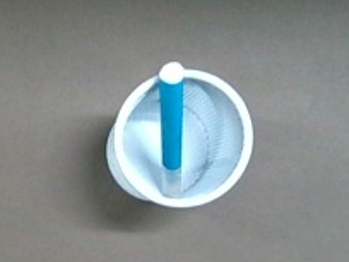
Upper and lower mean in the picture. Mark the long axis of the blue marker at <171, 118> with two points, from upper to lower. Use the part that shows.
<171, 63> and <172, 172>
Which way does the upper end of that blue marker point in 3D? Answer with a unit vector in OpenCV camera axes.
x=-0.02, y=-0.64, z=-0.77
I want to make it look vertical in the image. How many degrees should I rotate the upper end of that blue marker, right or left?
Turn it right by 1 degree
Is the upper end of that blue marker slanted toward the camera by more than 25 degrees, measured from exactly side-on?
Yes
